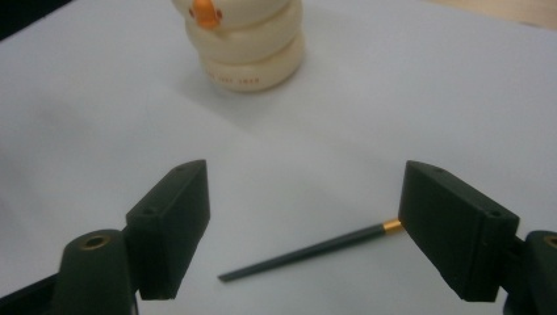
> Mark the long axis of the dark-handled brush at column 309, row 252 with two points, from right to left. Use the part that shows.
column 401, row 223 and column 219, row 280
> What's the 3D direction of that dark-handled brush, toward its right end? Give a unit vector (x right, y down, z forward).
x=0.95, y=-0.30, z=0.00
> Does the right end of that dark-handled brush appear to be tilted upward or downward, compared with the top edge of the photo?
Upward
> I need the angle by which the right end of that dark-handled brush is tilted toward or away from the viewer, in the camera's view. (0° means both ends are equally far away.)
0 degrees
